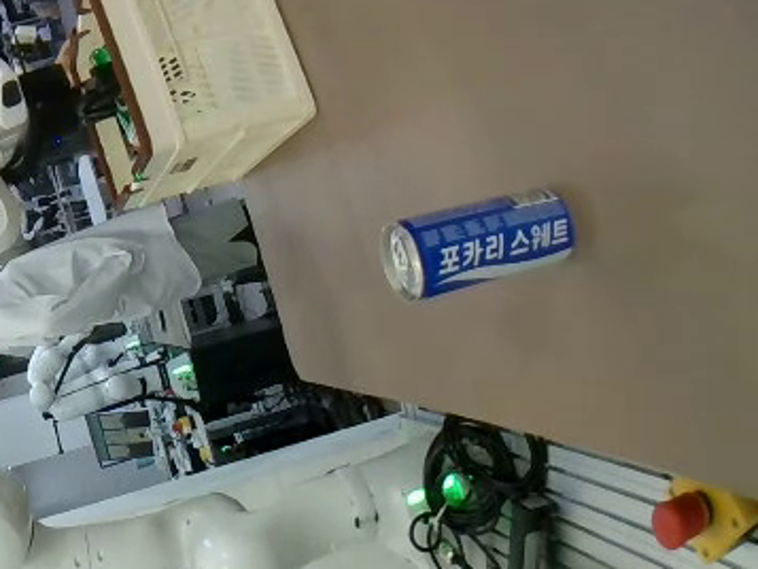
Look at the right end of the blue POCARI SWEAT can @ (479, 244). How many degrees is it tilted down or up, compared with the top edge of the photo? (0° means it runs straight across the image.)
Up by 15 deg
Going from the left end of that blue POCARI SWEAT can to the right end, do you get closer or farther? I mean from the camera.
Farther
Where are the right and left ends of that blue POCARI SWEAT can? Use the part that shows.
(572, 220) and (385, 270)
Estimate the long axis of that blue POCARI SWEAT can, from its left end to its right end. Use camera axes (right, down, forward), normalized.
[0.87, -0.26, 0.42]
